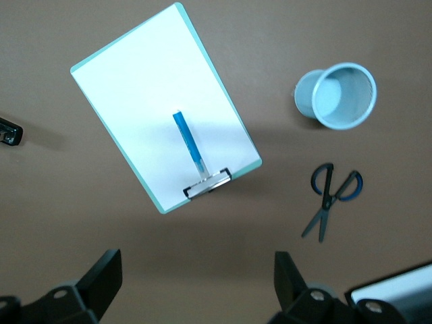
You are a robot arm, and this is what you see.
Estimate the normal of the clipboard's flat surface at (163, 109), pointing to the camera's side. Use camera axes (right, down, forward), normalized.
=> x=-0.02, y=0.25, z=-0.97
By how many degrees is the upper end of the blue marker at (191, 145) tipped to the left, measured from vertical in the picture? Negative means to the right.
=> 24
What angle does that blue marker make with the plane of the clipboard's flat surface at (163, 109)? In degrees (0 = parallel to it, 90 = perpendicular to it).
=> 4°
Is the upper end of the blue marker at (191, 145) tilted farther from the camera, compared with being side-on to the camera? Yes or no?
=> No
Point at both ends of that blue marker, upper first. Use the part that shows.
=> (176, 111) and (206, 178)
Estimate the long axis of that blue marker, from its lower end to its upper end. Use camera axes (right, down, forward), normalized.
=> x=-0.37, y=-0.88, z=-0.29
